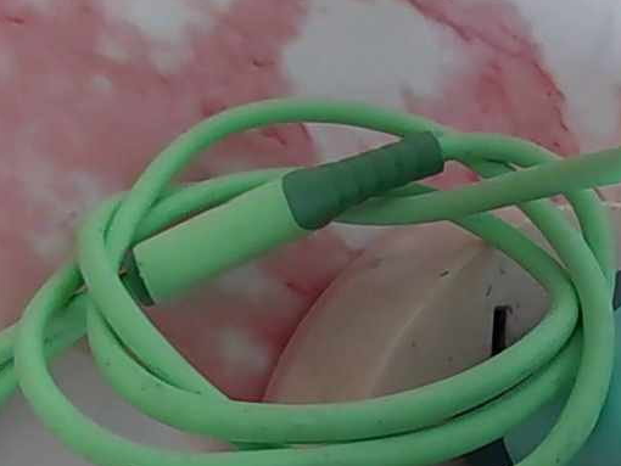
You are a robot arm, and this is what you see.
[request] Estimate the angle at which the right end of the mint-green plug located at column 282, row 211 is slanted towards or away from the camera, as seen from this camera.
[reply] Away from the camera by 2 deg.
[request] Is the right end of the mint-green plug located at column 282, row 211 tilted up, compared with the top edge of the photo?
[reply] Yes.
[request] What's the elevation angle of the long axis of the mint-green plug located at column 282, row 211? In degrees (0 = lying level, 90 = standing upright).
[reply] 21 deg.
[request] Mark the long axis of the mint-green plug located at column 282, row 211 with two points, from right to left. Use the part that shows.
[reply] column 440, row 145 and column 130, row 286
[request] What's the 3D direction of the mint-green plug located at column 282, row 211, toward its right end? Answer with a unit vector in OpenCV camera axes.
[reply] [0.92, -0.39, 0.05]
